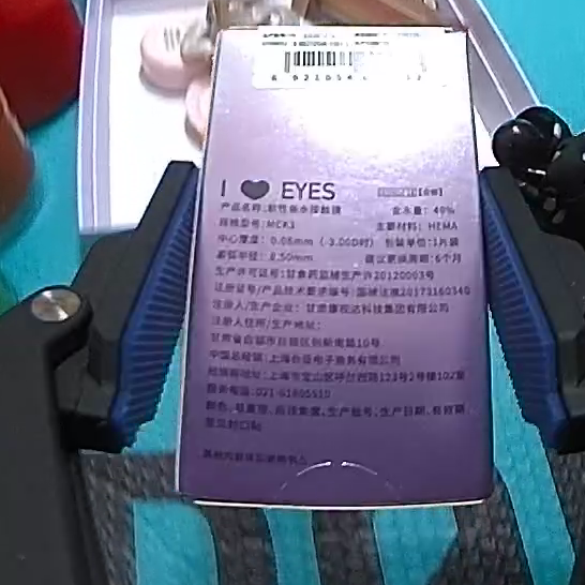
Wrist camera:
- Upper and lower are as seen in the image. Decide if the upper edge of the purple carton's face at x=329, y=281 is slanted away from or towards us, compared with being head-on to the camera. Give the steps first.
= Normal (right, down, forward): (-0.01, -0.17, -0.98)
Result: Away from us.
